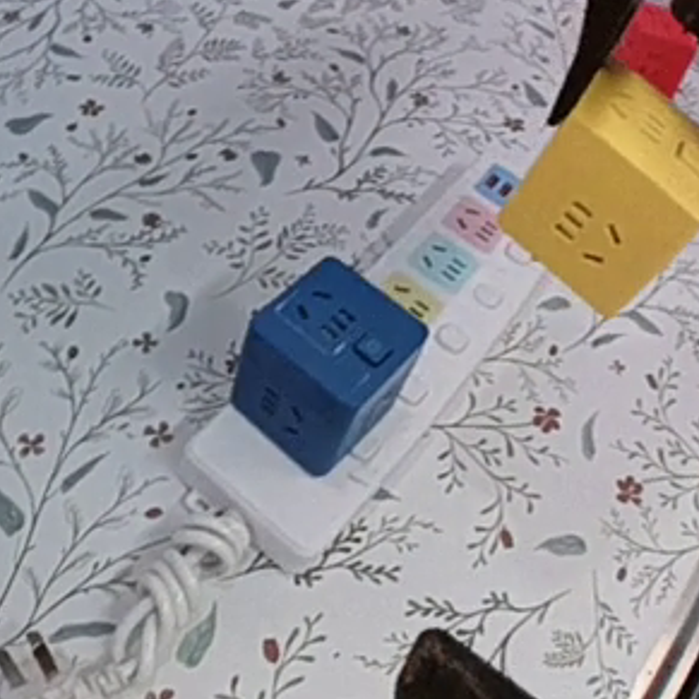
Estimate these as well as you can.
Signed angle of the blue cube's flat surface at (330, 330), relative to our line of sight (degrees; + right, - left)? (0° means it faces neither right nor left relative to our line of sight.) 15
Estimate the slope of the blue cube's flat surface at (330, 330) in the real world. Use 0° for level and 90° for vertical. 2 degrees
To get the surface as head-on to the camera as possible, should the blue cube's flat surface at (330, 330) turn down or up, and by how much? turn it down by 37 degrees
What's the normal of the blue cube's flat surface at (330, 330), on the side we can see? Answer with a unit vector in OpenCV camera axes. x=0.23, y=-0.58, z=-0.78
